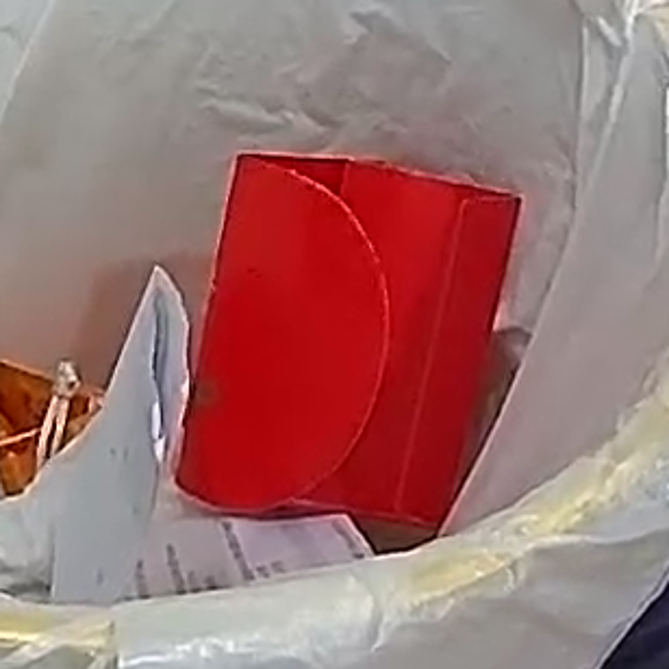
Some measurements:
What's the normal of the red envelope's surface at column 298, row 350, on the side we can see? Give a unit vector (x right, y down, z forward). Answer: (-0.28, 0.16, -0.95)
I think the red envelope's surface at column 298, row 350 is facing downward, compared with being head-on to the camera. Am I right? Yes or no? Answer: yes
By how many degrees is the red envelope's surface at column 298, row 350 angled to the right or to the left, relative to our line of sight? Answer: 18 deg to the left
